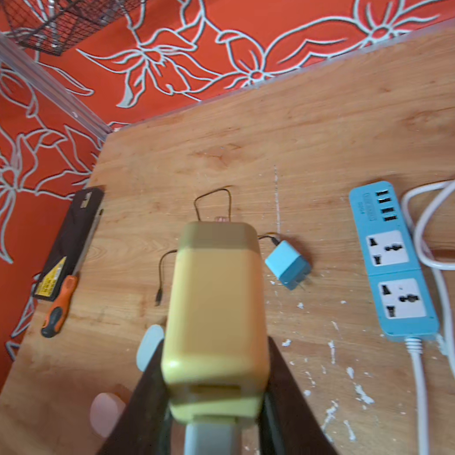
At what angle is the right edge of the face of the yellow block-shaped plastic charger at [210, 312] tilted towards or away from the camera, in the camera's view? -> towards the camera by 5°
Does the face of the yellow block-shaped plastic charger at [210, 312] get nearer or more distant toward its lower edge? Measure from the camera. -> nearer
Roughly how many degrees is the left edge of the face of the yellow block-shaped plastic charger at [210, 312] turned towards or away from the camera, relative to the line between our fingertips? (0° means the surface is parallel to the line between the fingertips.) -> away from the camera by 4°
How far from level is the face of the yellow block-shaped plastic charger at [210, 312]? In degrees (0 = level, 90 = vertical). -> 27°
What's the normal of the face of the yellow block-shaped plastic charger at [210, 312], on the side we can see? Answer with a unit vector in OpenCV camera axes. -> x=-0.04, y=-0.56, z=-0.83
